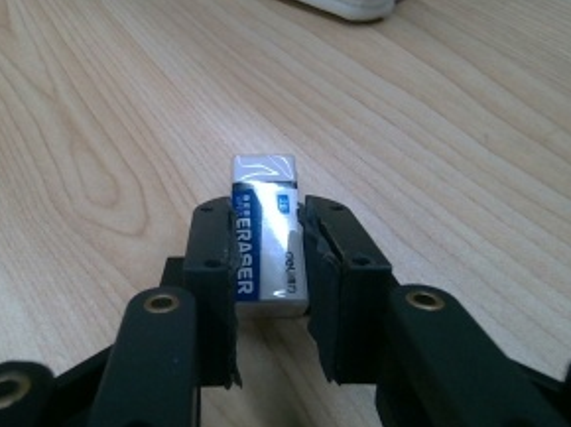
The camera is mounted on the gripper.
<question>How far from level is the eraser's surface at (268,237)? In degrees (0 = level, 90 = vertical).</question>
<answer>7°</answer>
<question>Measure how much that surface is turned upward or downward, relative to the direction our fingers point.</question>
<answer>42° up</answer>
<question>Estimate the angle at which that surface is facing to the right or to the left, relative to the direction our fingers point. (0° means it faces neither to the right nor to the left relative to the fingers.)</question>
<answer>2° left</answer>
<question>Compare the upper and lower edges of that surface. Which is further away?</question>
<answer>Upper</answer>
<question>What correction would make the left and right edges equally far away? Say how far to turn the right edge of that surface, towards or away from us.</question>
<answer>Turn it 3° towards us</answer>
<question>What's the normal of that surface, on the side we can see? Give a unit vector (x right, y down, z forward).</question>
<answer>[0.09, -0.40, -0.91]</answer>
